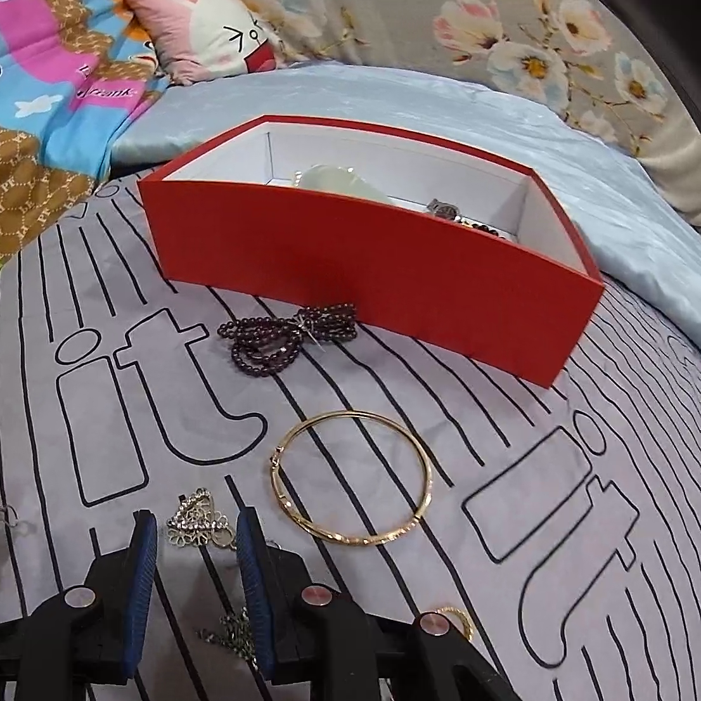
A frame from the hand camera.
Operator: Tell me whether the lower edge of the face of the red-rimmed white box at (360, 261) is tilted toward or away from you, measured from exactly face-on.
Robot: away
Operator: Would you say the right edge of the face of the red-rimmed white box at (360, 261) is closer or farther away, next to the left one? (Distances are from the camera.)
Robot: closer
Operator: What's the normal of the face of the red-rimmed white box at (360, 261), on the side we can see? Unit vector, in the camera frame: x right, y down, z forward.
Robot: (-0.26, 0.66, -0.70)
